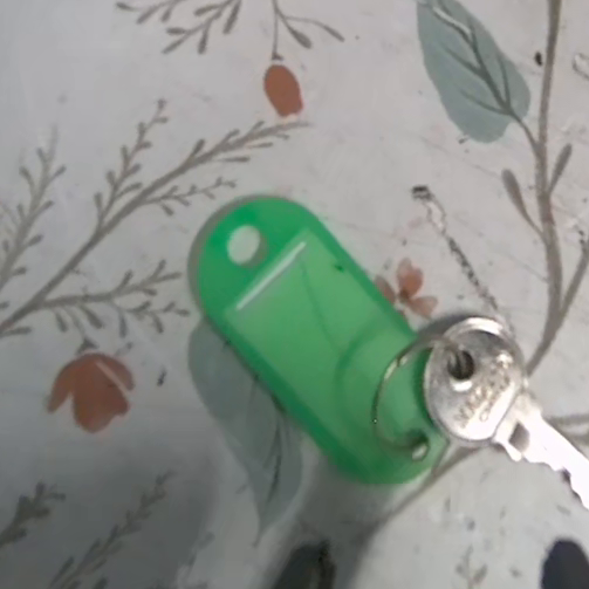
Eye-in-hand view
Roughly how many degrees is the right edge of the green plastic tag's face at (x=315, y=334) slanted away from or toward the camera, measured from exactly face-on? 1° toward
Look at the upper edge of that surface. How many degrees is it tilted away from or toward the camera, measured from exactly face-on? 4° toward
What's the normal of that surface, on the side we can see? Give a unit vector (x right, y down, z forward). [-0.04, 0.03, -1.00]
